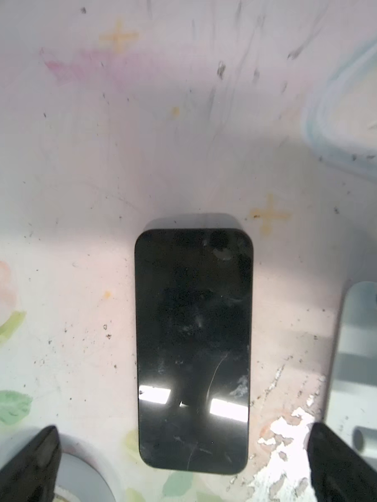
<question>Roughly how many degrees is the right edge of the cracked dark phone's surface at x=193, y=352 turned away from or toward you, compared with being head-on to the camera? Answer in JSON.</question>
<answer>{"direction": "toward", "degrees": 6}</answer>
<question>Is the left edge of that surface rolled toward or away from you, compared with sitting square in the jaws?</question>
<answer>Away</answer>
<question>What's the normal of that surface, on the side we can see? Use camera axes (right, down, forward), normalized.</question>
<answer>[-0.11, 0.04, -0.99]</answer>
